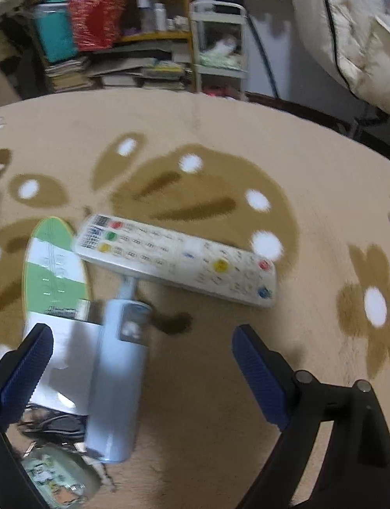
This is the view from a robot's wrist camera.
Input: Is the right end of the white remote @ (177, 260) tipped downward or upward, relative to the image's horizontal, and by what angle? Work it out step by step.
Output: Ends: right (278, 287); left (75, 234)
Result: downward by 15°
